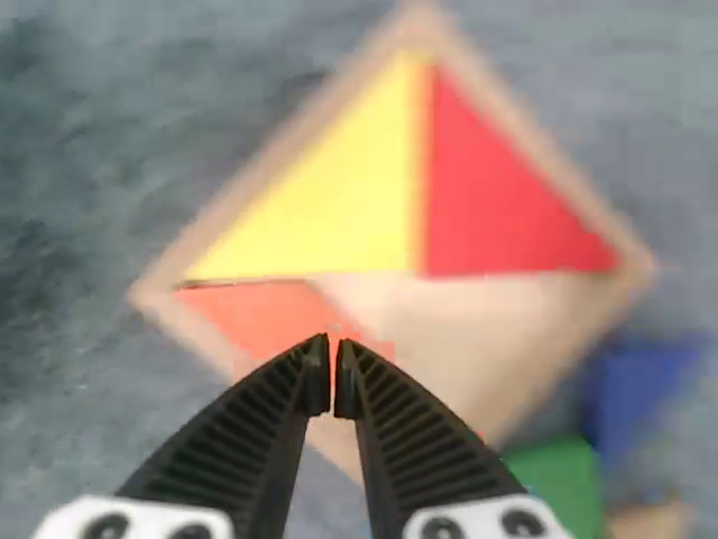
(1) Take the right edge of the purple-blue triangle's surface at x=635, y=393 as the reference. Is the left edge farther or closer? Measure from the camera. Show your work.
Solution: Normal (right, down, forward): x=0.14, y=0.12, z=-0.98
Result: closer
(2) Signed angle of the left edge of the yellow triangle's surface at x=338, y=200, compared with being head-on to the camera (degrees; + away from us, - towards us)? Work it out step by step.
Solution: Normal (right, down, forward): x=0.08, y=0.08, z=-0.99
Result: -2
